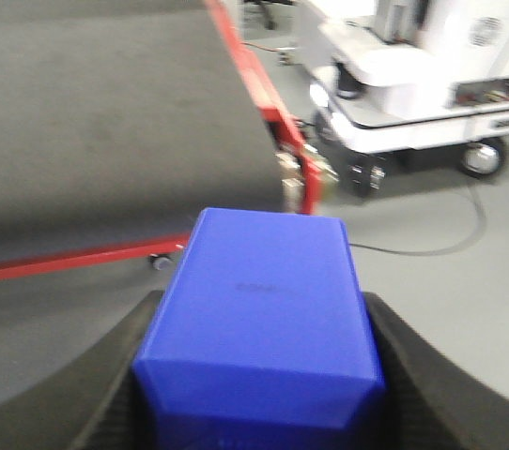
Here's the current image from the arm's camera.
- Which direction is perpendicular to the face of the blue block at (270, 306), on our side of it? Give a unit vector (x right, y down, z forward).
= x=0.05, y=-0.86, z=-0.50
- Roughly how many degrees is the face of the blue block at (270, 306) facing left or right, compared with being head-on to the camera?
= Right by 6°
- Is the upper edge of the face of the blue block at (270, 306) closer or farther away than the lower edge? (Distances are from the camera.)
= Farther away
